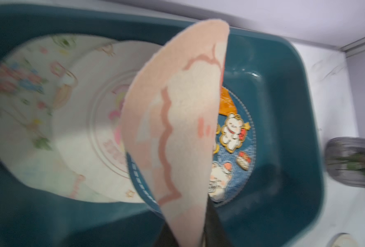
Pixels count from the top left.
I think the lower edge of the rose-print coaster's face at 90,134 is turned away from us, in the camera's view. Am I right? yes
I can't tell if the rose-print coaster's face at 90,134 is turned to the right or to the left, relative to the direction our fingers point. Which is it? to the right
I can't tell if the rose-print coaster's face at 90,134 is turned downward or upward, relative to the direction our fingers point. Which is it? upward
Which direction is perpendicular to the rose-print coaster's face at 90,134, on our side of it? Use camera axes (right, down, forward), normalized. (0.36, 0.12, -0.93)
